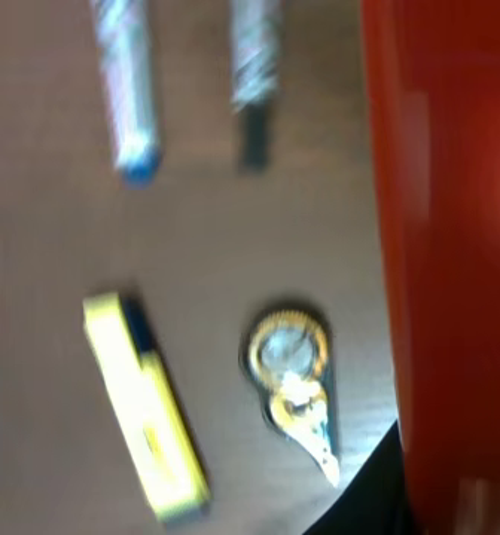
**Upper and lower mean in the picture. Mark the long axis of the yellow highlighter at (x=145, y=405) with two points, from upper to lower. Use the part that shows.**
(x=103, y=294) and (x=187, y=518)

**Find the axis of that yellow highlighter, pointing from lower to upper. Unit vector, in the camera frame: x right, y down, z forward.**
[-0.30, -0.95, 0.06]

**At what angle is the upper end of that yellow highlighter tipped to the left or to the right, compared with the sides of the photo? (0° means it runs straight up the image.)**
left by 20 degrees

